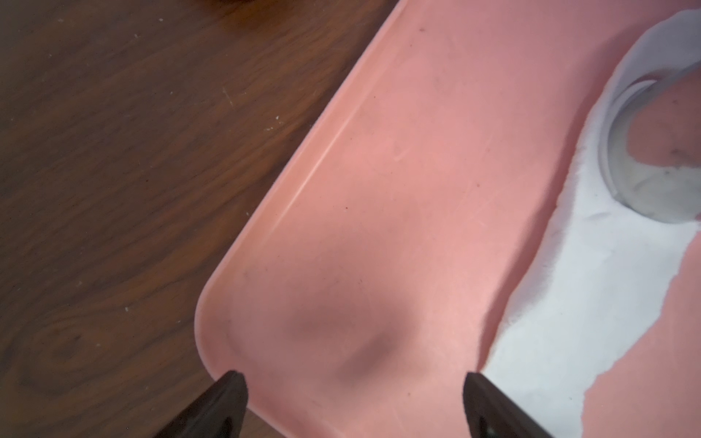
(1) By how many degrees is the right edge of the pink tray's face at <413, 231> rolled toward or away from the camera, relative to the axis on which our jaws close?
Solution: 1 deg away from the camera
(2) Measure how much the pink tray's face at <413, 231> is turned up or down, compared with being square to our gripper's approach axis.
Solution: 25 deg up
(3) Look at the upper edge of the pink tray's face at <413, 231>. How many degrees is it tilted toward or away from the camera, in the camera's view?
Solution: 3 deg toward the camera
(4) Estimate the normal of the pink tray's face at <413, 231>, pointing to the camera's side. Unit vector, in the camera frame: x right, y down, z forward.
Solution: [0.01, 0.01, -1.00]
